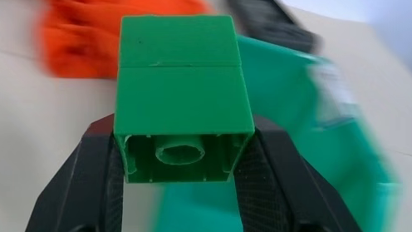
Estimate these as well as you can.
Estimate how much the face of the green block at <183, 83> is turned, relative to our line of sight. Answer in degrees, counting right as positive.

2

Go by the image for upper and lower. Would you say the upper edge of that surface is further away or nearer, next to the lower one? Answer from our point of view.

Further away

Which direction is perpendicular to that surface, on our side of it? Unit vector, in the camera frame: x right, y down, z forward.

x=0.09, y=-0.54, z=-0.84

